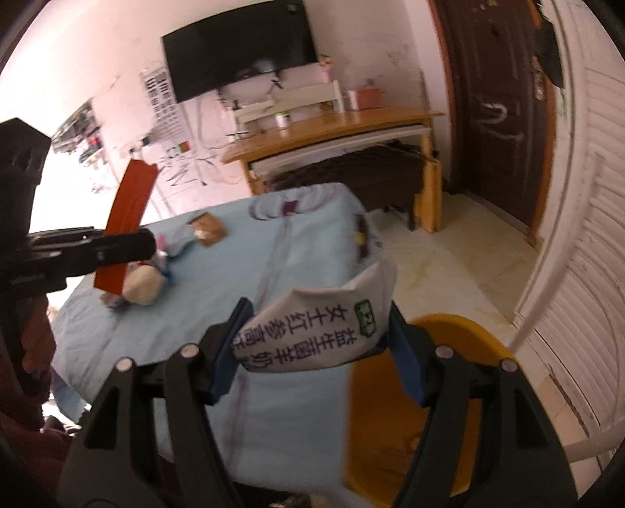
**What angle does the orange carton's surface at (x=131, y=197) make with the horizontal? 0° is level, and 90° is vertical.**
78 degrees

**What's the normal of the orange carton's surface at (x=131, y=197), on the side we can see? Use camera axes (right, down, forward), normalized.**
(0.55, 0.20, -0.81)

